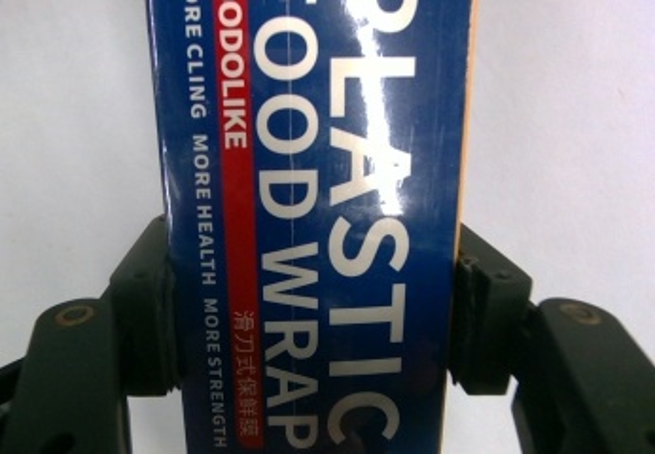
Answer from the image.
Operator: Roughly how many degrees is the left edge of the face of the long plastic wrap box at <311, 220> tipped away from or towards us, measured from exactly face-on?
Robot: Towards us by 6°
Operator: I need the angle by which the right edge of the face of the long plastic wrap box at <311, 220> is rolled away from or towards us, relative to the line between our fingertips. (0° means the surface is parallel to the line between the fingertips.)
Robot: Away from us by 2°
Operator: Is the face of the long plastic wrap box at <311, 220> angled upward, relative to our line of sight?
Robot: No
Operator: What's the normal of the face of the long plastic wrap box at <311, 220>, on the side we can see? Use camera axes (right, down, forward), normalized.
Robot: (0.15, 0.21, -0.97)
